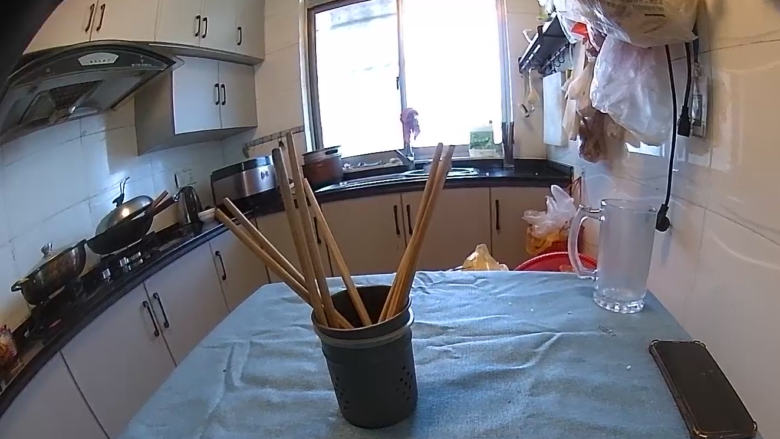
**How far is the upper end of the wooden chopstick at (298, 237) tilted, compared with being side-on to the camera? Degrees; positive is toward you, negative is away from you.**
2

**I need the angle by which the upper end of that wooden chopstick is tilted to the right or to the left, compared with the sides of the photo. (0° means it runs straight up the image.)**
Left by 15 degrees.

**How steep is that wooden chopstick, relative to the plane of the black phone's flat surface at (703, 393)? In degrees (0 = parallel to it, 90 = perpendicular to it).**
82 degrees.

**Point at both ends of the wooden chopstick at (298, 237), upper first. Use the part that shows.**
(276, 147) and (325, 326)

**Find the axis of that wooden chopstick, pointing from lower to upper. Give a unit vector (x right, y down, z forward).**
[-0.23, -0.97, -0.06]

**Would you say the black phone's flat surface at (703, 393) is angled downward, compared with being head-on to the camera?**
Nope.

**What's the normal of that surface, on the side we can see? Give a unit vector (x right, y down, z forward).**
[-0.17, -0.97, -0.19]

